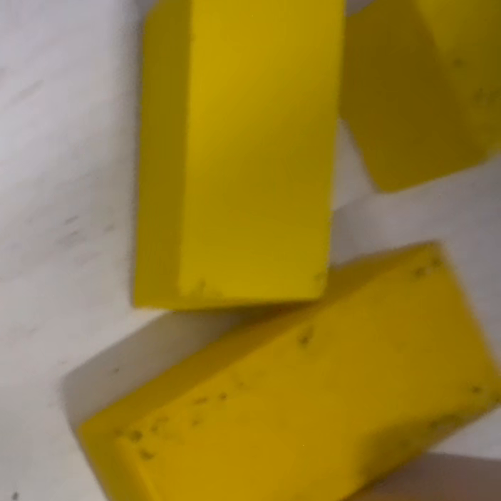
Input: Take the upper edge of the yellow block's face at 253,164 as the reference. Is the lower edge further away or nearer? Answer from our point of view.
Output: nearer
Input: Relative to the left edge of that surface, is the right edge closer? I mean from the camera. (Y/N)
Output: N
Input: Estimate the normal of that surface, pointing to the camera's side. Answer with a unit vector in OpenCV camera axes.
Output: (0.64, -0.18, -0.75)
